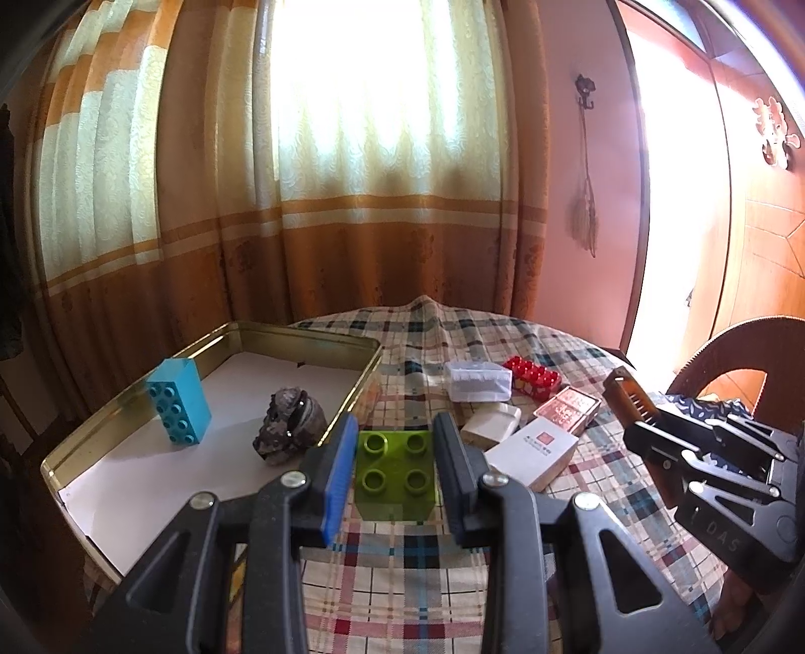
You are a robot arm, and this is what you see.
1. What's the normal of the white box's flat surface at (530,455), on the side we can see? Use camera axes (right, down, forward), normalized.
(0.00, -0.91, -0.41)
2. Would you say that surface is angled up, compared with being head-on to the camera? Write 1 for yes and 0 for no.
1
